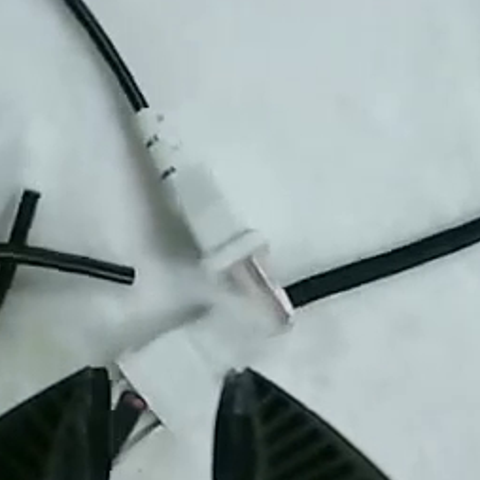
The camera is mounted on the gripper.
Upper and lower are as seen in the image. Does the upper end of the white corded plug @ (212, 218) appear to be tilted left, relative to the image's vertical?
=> yes
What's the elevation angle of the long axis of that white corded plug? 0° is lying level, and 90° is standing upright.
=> 1 deg
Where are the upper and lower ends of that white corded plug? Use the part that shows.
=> (134, 115) and (291, 321)
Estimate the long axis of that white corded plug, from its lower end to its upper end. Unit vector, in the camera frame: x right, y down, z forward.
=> (-0.60, -0.80, -0.03)
